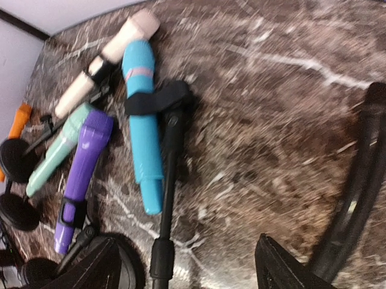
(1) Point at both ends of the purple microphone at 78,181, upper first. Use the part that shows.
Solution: 103,112 and 61,253
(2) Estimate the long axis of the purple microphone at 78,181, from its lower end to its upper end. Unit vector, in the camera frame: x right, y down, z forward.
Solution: x=0.35, y=-0.93, z=0.08
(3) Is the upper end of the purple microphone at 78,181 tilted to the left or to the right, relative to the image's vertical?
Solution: right
